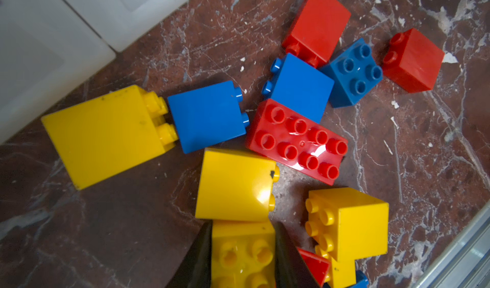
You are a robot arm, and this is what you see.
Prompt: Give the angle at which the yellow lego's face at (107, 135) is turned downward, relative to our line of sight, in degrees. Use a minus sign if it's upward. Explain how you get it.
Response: Normal (right, down, forward): x=0.23, y=0.10, z=-0.97
Result: 3

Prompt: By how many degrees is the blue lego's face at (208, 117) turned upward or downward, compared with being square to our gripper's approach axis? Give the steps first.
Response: Normal (right, down, forward): x=0.23, y=0.09, z=-0.97
Fingers: x=-0.02, y=-0.50, z=0.87
Result: 25° upward

